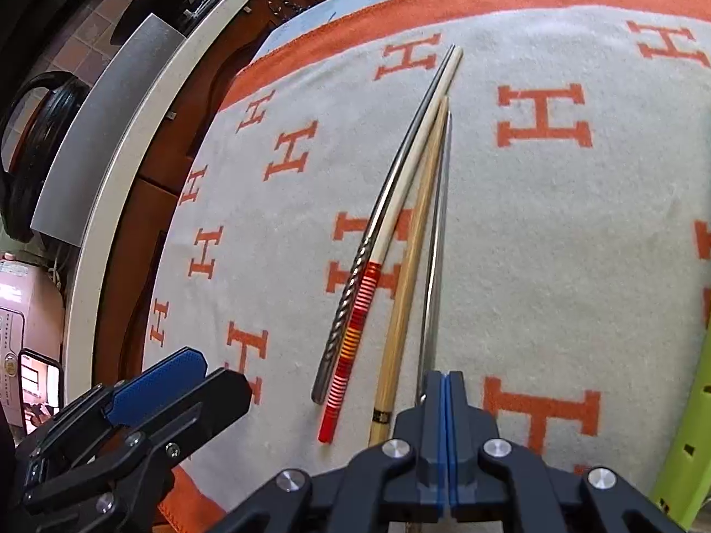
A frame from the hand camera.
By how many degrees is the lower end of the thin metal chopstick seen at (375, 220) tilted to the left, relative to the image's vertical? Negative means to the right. 21
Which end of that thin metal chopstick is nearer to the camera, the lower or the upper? lower
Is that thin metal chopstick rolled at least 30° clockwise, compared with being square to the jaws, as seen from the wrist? nope
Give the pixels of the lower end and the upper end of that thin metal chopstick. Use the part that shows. (316, 403) and (453, 45)
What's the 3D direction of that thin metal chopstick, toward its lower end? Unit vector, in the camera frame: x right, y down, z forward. x=-0.33, y=0.94, z=-0.13
